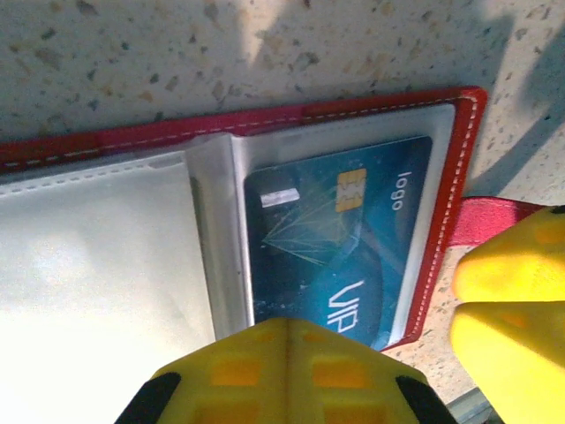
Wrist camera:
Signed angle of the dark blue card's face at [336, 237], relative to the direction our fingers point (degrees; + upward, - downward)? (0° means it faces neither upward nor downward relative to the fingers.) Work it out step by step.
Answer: Normal (right, down, forward): x=0.44, y=0.44, z=-0.79
Fingers: x=0.02, y=-0.46, z=0.89
Result: -2
